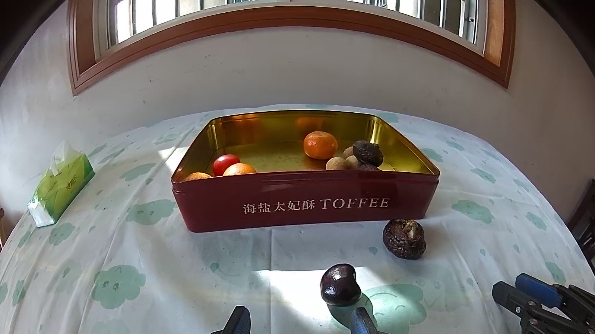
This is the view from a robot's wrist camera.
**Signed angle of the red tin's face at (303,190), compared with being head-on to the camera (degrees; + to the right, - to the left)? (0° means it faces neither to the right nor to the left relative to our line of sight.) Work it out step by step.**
Normal (right, down, forward): x=0.10, y=0.45, z=-0.89
Result: 8

